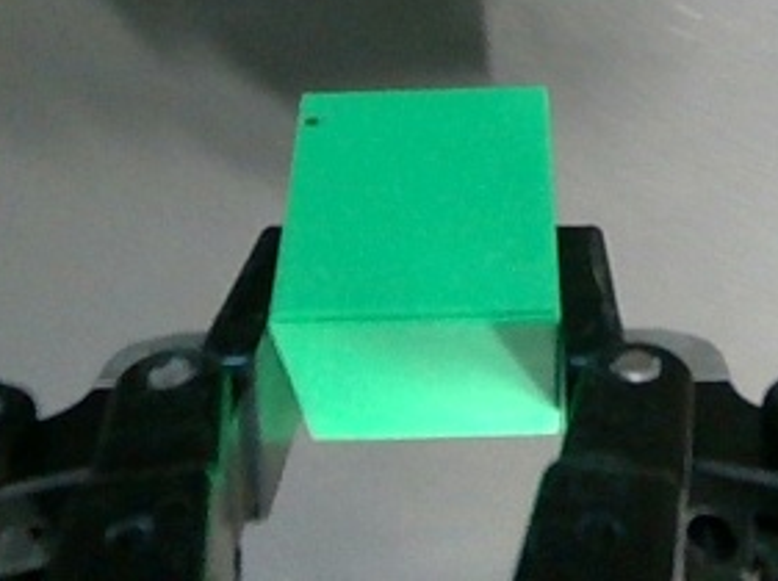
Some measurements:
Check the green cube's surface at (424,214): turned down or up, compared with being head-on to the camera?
Up.

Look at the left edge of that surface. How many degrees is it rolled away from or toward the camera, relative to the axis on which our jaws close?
Toward the camera by 1 deg.

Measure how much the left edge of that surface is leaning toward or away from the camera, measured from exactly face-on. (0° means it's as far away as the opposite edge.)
Away from the camera by 4 deg.

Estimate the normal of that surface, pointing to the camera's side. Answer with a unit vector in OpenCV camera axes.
[-0.08, -0.47, -0.88]

